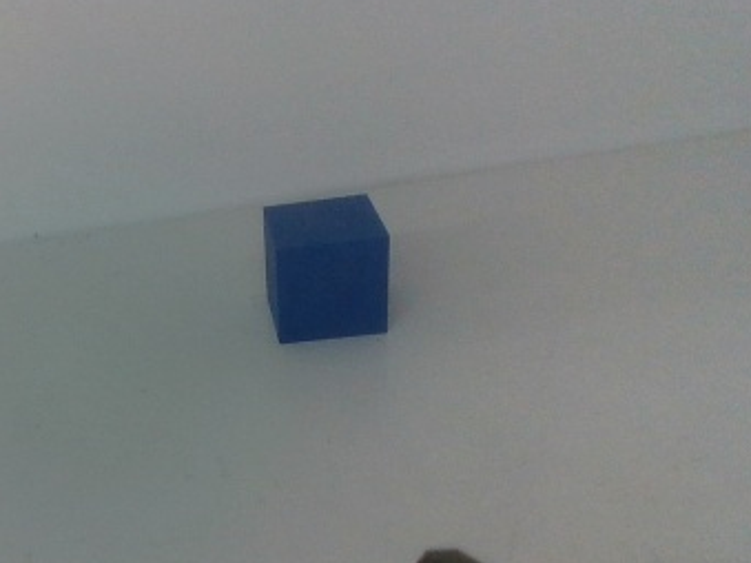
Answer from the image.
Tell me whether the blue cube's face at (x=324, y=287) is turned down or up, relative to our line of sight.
down
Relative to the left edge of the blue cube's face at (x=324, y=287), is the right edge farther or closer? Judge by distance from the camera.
farther
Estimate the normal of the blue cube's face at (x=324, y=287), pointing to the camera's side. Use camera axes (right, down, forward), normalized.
x=0.17, y=0.58, z=-0.79
